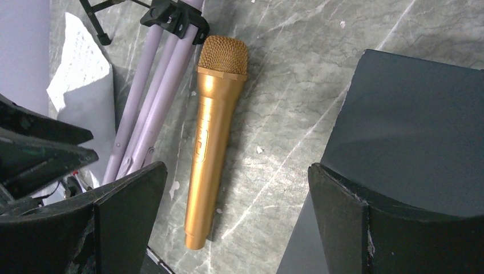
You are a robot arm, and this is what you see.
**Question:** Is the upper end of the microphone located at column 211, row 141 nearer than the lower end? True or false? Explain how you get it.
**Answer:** Ends: upper column 230, row 37; lower column 193, row 249
Axis, lower to upper (right, down, forward): [0.20, -0.92, -0.35]
Result: true

